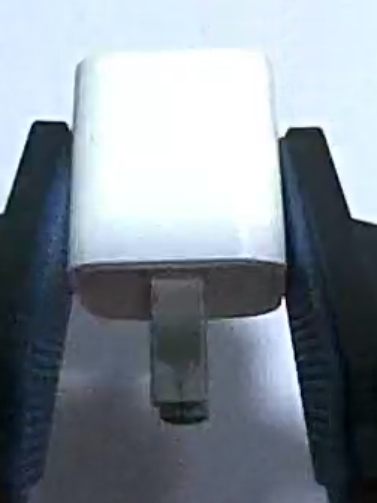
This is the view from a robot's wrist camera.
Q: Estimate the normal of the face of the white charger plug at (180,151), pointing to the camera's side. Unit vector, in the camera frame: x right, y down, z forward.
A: (0.00, -0.28, -0.96)
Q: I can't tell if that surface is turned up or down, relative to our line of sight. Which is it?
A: up
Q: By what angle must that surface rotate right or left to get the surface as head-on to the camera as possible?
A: 0 degrees
